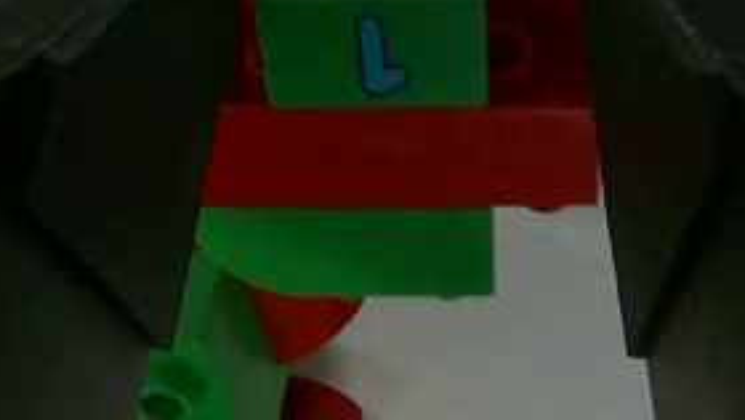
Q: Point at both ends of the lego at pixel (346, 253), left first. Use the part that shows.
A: (196, 249) and (494, 256)
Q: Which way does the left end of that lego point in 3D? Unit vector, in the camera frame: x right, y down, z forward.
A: [-0.99, -0.03, 0.10]
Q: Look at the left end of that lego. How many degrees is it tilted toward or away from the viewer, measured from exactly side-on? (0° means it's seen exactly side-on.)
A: away by 7°
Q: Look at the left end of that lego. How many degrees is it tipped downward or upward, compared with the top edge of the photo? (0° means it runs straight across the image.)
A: up by 1°
